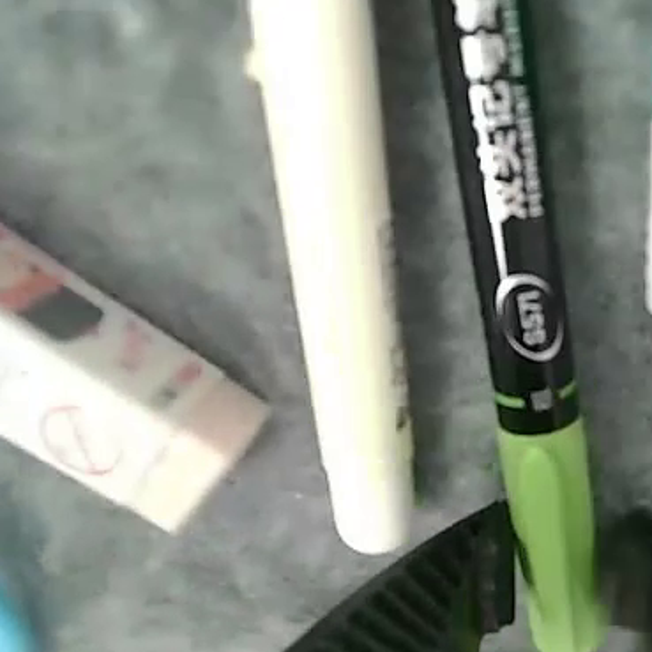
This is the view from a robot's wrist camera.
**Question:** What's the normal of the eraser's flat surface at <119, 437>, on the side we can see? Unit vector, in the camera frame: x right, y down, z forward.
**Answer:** x=-0.28, y=0.37, z=-0.89

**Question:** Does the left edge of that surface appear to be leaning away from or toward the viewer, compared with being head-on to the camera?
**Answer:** Away.

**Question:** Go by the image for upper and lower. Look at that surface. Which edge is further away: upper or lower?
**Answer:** Lower.

